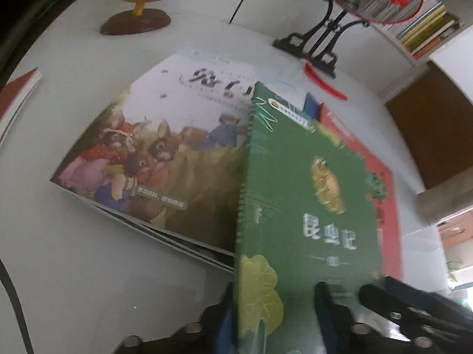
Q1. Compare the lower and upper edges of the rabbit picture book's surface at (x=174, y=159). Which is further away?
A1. The upper edge.

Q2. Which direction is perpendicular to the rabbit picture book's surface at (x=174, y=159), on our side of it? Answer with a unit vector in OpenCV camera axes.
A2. (0.32, -0.53, -0.78)

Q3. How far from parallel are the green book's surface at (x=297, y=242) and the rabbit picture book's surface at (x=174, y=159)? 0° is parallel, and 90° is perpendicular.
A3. 9°.

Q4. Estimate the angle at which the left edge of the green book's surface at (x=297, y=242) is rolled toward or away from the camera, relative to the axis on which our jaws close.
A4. 37° toward the camera.

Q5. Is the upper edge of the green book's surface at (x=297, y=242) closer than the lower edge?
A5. No.

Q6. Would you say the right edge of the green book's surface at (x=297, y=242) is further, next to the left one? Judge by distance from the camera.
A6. Yes.

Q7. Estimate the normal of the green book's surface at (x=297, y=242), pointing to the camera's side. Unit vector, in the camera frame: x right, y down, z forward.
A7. (0.46, -0.44, -0.77)

